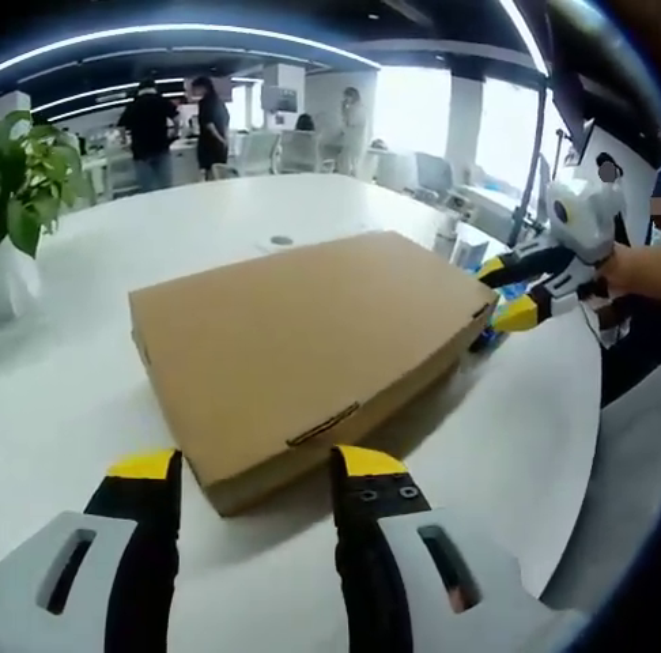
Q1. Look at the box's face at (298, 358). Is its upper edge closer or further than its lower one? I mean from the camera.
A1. Further

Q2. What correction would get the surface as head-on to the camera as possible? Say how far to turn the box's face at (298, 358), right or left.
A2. Turn it left by 9 degrees

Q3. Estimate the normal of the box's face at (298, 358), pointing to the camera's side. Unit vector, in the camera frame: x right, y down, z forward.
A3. [0.17, -0.76, -0.63]

